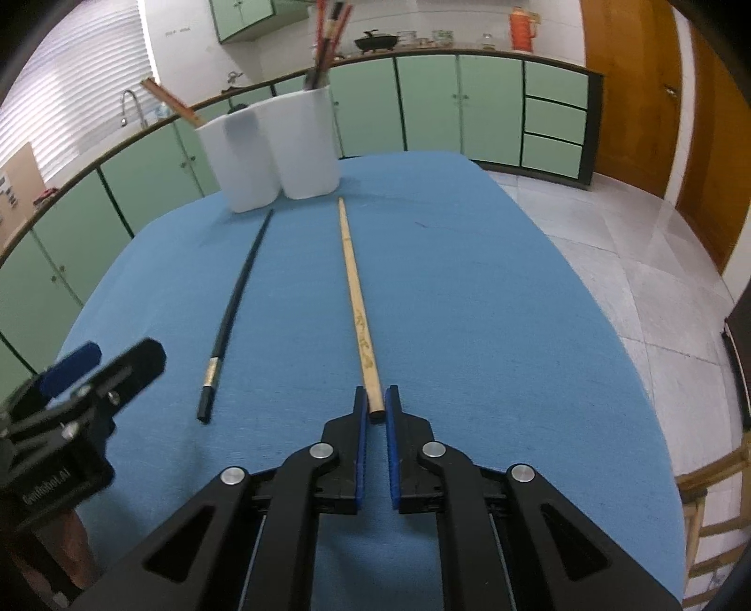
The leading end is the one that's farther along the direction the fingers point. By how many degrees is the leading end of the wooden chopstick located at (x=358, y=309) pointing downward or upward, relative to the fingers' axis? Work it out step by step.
Ends: upper (x=339, y=197); lower (x=379, y=421)
Axis, lower to upper (right, down, forward): x=-0.16, y=-0.68, z=0.72
Fingers: x=0.00, y=-0.21, z=0.98
Result: up by 31°
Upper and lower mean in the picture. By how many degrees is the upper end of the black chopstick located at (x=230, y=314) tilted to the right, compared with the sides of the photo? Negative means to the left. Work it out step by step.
Ends: upper (x=272, y=210); lower (x=202, y=423)
Result: 18
